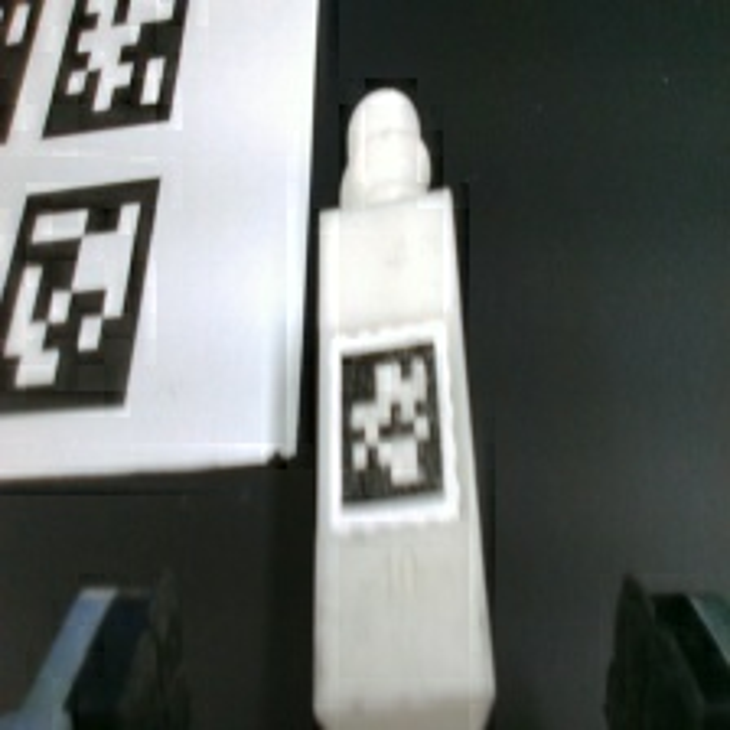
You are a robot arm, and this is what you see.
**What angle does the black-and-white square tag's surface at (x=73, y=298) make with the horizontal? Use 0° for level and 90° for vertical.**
0 degrees.

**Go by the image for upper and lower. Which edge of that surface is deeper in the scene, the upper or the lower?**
The upper edge.

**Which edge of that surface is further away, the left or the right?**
The left edge.

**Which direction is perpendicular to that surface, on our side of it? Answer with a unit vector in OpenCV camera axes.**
(-0.12, -0.50, -0.86)

